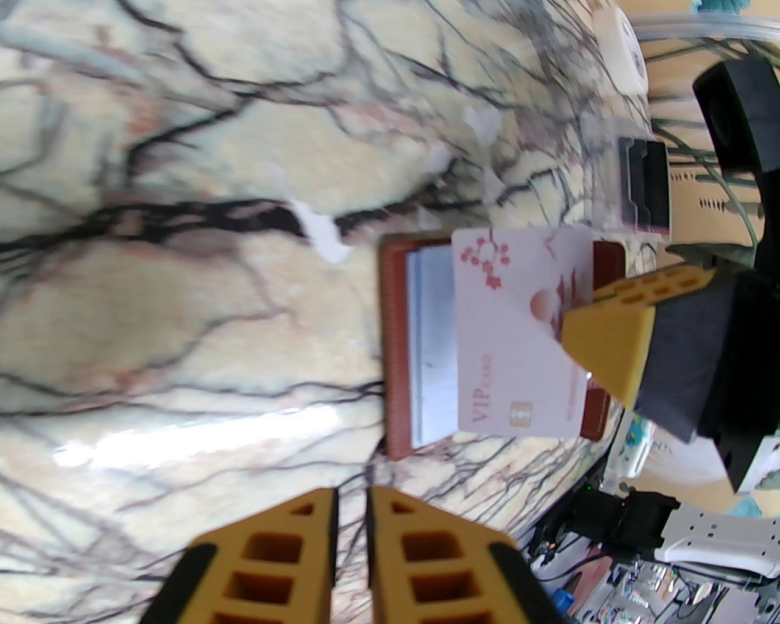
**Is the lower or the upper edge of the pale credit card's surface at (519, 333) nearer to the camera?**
the upper edge

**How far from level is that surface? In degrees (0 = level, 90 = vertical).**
62°

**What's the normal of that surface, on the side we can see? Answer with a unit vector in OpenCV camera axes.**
(-0.36, 0.24, -0.90)

